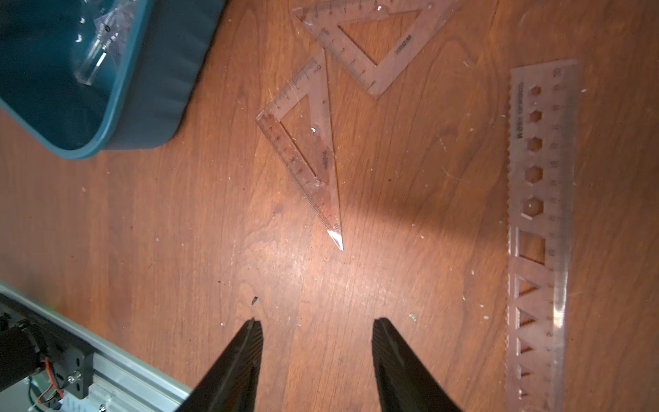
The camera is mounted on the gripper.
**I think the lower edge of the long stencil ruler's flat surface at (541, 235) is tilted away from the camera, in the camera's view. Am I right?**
yes

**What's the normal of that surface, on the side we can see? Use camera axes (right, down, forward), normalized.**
[-0.23, 0.15, -0.96]

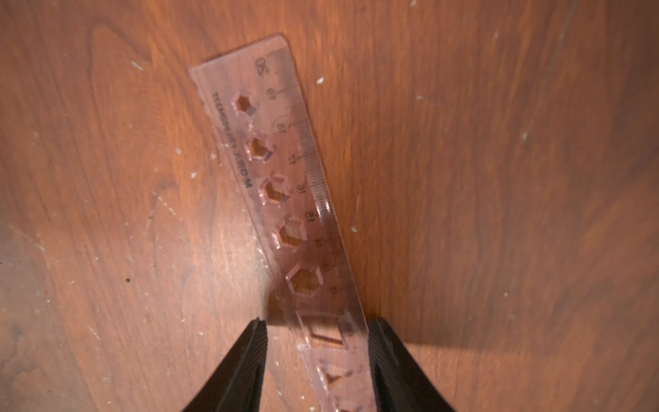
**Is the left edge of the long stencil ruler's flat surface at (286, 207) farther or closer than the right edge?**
farther

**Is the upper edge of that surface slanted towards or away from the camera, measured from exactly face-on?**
towards the camera

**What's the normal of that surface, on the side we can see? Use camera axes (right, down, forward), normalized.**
[-0.08, 0.31, -0.95]

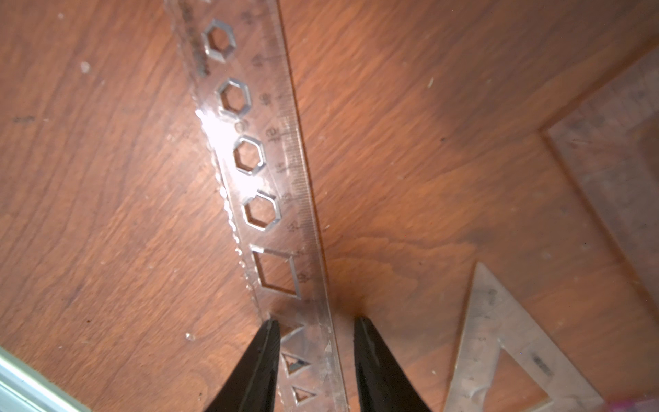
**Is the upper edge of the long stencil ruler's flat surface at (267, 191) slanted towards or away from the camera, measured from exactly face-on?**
towards the camera

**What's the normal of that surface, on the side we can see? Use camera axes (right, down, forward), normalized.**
[-0.03, 0.33, -0.94]

